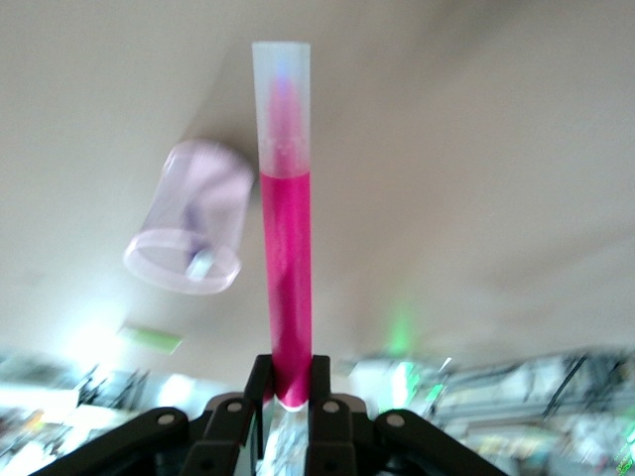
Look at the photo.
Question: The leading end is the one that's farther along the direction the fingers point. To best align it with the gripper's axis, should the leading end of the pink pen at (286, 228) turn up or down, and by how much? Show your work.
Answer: Ends: lower (293, 409); upper (279, 42)
Axis, upper to lower (right, down, forward): [0.00, 0.91, 0.40]
Fingers: [0.00, -0.11, 0.99]
Result: Turn it up by 73 degrees

